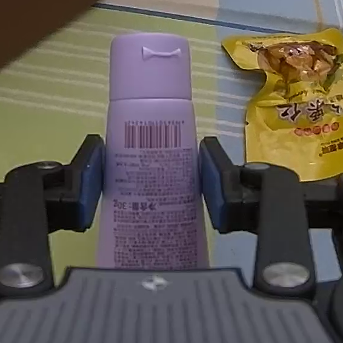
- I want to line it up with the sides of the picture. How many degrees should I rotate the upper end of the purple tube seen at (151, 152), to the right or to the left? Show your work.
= Ends: upper (148, 33); lower (154, 270)
Result: turn it 1 deg to the right
